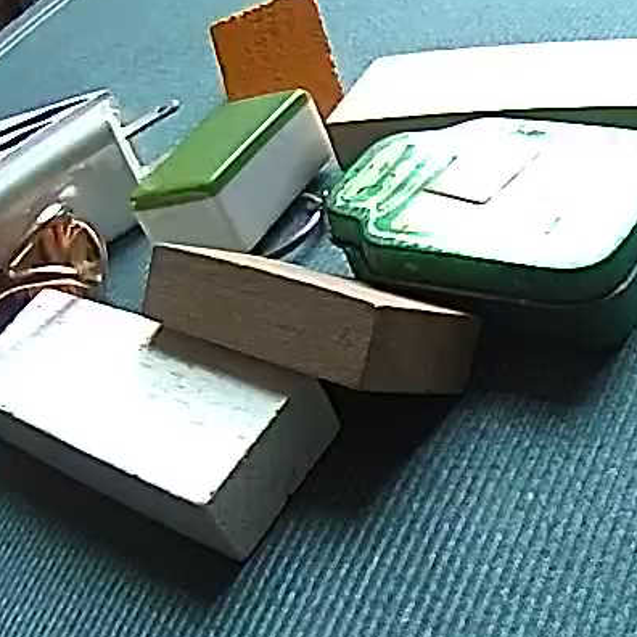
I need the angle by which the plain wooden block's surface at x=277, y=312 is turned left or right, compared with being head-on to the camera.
left by 47°
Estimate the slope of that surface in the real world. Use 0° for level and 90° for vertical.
48°
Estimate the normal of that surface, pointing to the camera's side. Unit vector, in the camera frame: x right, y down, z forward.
(-0.70, -0.01, -0.72)
